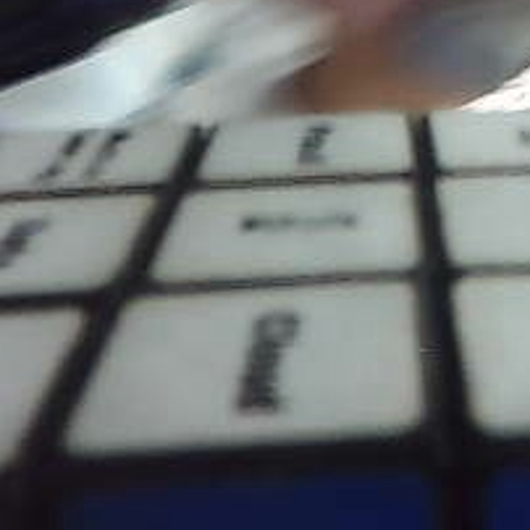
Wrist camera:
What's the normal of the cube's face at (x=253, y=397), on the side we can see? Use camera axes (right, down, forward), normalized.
x=-0.07, y=-0.90, z=-0.43
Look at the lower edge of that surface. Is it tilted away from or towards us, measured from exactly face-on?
Towards
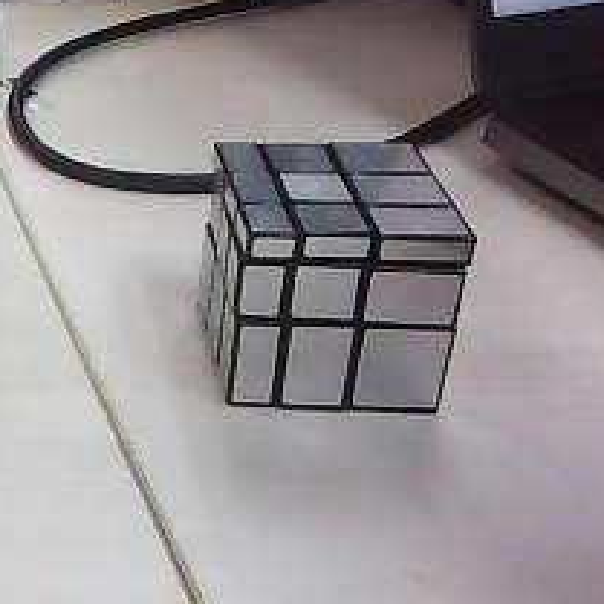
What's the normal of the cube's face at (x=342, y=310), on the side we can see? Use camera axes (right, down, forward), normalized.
x=0.19, y=0.54, z=-0.82
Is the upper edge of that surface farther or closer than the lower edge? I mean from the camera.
Closer
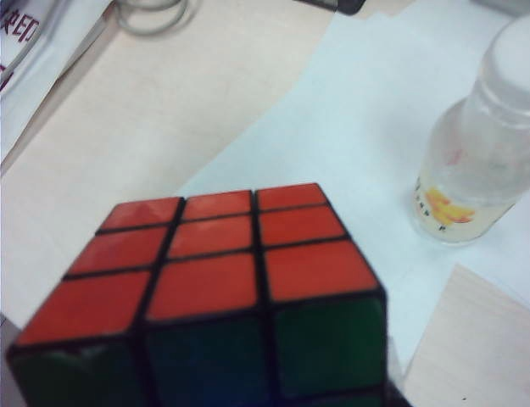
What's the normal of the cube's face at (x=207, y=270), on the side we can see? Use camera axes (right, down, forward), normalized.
x=-0.09, y=-0.92, z=-0.39
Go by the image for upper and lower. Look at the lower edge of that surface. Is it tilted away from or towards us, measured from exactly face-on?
Towards
